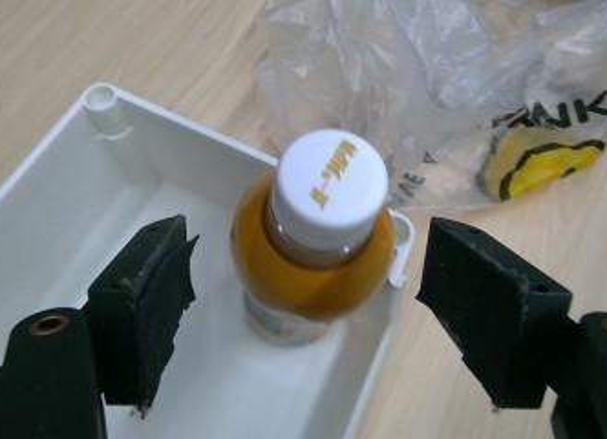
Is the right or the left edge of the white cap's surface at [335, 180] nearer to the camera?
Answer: The left edge
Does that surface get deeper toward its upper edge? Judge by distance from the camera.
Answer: Yes
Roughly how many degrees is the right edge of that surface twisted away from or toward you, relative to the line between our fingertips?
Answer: Away from me by 1 deg
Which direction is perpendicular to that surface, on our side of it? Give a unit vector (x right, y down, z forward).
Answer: [0.10, -0.36, -0.93]
